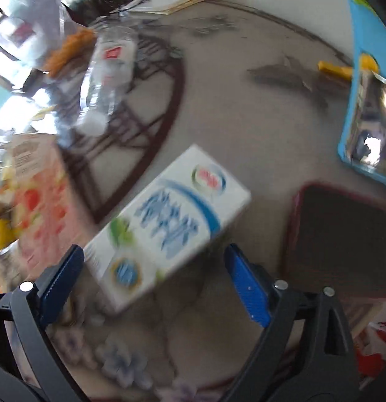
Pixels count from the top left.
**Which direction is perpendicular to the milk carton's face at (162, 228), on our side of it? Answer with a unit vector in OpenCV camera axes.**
[-0.15, -0.24, -0.96]

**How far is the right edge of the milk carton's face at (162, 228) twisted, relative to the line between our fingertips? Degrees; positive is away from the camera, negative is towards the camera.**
-20

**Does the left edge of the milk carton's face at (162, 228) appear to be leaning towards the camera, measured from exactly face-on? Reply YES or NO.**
NO

